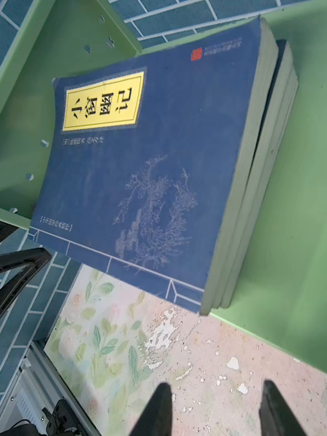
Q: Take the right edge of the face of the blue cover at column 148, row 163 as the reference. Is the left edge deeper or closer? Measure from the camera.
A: Deeper.
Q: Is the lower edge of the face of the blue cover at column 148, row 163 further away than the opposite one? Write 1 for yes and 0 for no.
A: 0
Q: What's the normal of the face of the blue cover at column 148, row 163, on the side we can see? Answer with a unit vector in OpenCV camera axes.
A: [-0.68, -0.23, -0.70]
